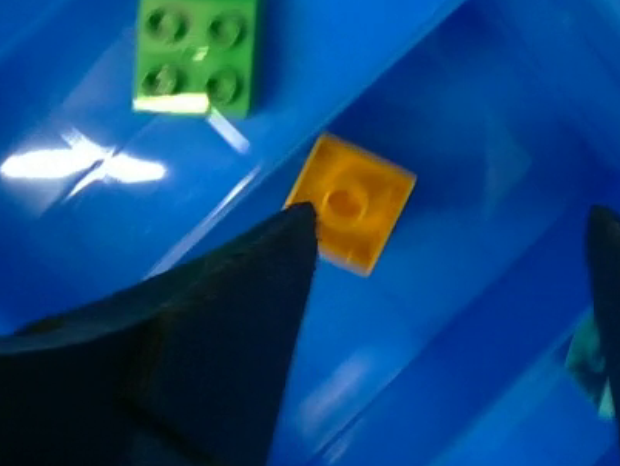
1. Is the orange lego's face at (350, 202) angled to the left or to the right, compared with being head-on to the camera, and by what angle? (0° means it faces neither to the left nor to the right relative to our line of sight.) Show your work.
Normal (right, down, forward): x=-0.15, y=0.20, z=-0.97
Result: 5° left
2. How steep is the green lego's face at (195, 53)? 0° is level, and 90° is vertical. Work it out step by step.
Normal (right, down, forward): x=-0.05, y=0.26, z=-0.97
Up: x=-0.04, y=0.20, z=-0.98
Result: 3°
